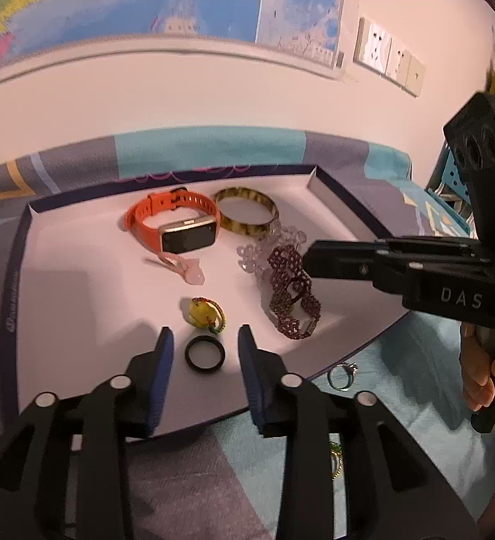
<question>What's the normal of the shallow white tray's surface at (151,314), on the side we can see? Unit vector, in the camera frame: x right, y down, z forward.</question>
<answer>x=0.22, y=-0.64, z=-0.74</answer>
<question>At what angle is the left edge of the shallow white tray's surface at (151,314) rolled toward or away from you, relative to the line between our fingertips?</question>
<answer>5° toward me.</answer>
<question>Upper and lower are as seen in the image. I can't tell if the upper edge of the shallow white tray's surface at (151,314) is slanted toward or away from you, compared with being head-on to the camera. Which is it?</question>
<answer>Away from me.</answer>
